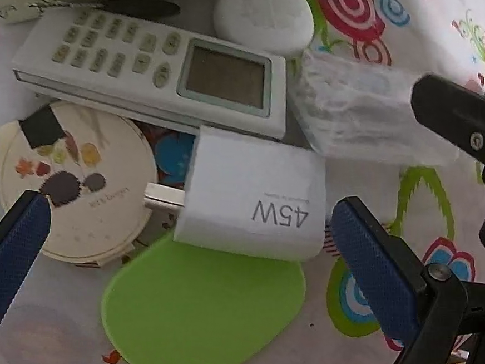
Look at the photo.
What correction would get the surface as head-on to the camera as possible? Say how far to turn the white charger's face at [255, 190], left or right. Turn it left by 17 degrees.
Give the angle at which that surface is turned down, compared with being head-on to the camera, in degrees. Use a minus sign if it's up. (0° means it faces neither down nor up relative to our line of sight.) -18
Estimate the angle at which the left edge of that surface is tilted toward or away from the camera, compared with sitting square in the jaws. Toward the camera by 6 degrees.
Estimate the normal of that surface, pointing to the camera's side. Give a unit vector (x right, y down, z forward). x=0.25, y=-0.32, z=-0.91
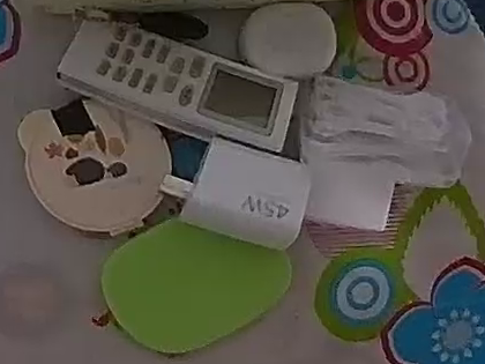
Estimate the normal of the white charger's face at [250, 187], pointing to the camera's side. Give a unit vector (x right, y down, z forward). x=0.23, y=-0.33, z=-0.91
